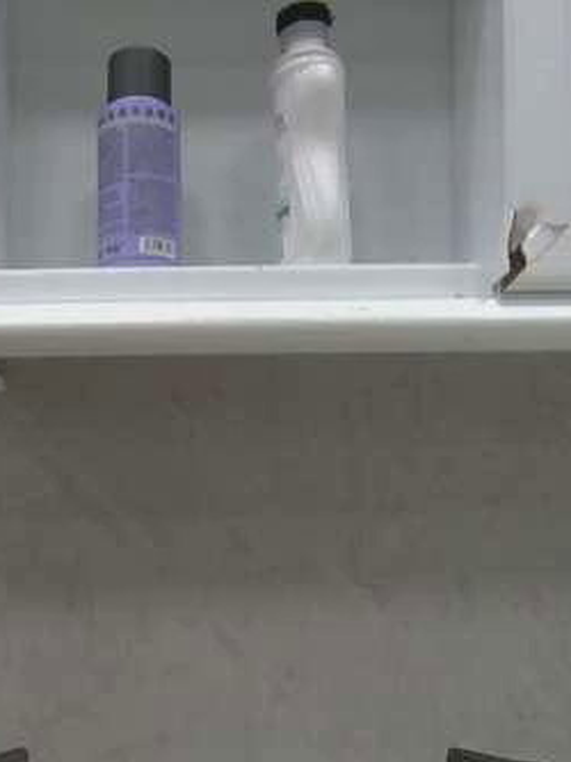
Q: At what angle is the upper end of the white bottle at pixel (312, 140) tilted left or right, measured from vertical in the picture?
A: left by 5°
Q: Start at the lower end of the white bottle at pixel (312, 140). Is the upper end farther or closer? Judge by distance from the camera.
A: farther
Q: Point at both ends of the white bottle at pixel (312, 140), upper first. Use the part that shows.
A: (300, 2) and (323, 264)
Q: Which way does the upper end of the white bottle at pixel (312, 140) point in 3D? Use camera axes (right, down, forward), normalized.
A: (-0.09, -0.97, 0.21)
